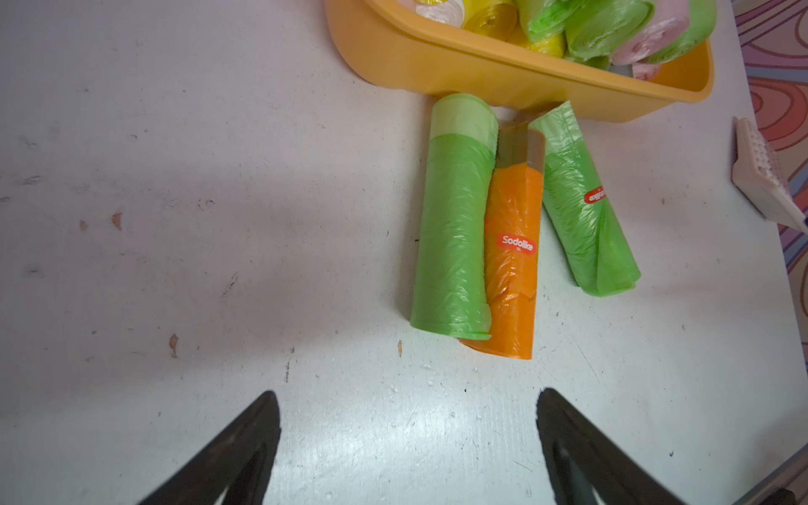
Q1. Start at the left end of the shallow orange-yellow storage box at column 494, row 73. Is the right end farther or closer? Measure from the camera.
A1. farther

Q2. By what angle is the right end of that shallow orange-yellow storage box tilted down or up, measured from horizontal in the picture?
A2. down by 12°

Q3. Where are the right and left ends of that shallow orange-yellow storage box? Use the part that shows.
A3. column 695, row 116 and column 325, row 37

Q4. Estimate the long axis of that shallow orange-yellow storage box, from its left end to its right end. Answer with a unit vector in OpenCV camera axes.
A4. [0.93, -0.05, 0.35]

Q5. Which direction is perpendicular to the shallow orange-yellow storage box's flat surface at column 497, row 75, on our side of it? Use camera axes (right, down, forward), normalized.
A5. [0.01, 0.99, 0.13]

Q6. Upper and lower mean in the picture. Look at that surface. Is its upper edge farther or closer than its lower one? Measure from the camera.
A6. closer

